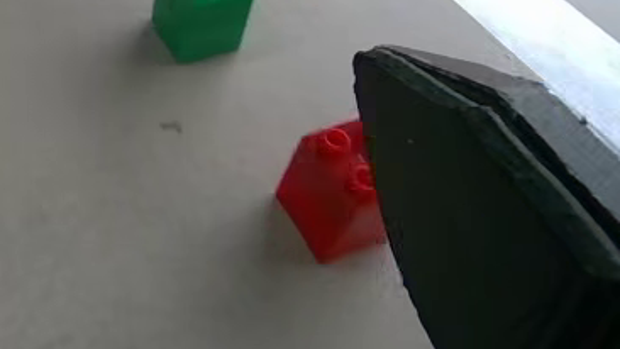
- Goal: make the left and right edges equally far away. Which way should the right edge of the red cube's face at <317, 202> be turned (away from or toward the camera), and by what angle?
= Turn it away from the camera by 52°
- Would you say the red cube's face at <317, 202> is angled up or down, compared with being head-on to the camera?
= Down
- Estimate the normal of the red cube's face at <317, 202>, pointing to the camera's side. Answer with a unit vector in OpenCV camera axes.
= x=-0.77, y=0.25, z=-0.59
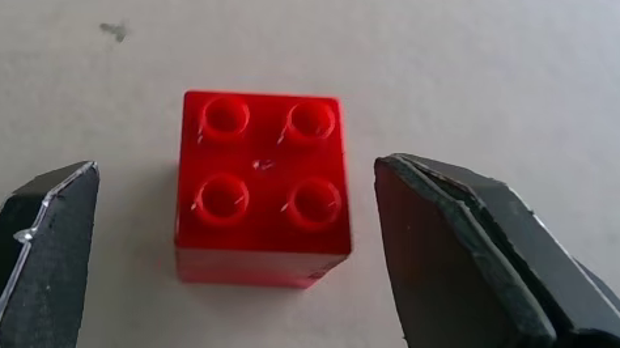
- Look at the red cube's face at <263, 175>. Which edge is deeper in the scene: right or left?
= Right
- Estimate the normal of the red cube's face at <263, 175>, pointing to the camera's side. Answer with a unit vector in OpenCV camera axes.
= x=0.22, y=-0.35, z=-0.91
